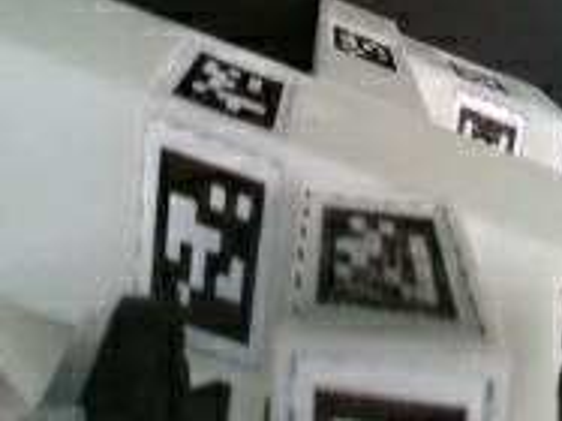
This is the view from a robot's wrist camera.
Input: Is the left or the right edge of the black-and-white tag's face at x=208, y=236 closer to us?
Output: right
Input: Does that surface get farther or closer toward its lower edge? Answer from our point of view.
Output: farther
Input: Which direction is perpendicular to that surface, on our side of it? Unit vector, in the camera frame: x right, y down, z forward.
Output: [-0.11, 0.40, -0.91]
